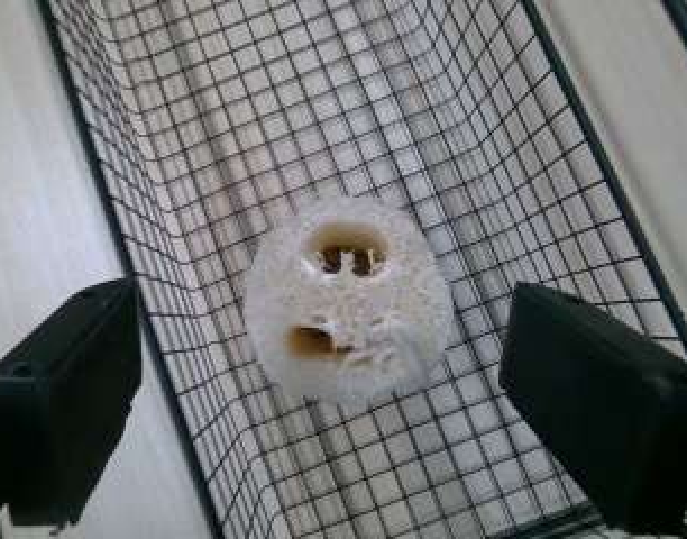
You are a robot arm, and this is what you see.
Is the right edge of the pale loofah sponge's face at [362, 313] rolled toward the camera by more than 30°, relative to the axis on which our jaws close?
No.
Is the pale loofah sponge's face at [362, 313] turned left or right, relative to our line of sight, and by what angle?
Left by 7°.
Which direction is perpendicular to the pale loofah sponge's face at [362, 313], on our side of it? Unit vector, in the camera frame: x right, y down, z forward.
[-0.16, -0.21, -0.96]
